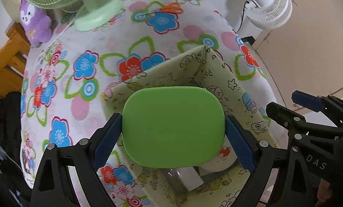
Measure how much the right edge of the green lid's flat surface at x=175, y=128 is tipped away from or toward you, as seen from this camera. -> 2° away
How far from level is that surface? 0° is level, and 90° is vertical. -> 7°
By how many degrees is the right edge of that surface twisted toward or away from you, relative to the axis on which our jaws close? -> 0°
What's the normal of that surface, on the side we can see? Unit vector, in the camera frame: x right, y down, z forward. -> [0.01, -0.09, -1.00]
